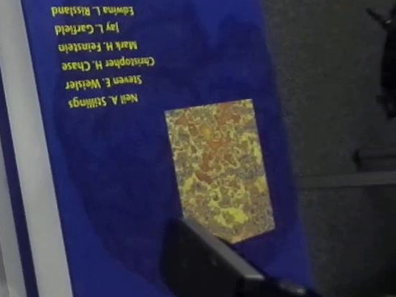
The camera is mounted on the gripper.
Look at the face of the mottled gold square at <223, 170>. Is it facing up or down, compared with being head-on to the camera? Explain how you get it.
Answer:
Normal (right, down, forward): x=0.82, y=-0.13, z=-0.56
Result: up
